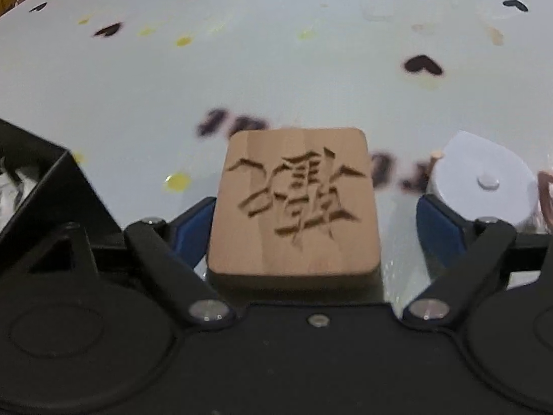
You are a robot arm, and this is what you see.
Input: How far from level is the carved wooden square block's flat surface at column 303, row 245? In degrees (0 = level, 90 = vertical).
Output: 1°.
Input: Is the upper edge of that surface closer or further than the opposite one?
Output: Further.
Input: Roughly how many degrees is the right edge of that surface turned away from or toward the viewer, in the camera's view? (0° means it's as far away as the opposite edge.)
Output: 5° toward.
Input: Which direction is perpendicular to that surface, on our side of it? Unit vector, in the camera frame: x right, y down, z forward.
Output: [-0.12, -0.57, -0.81]
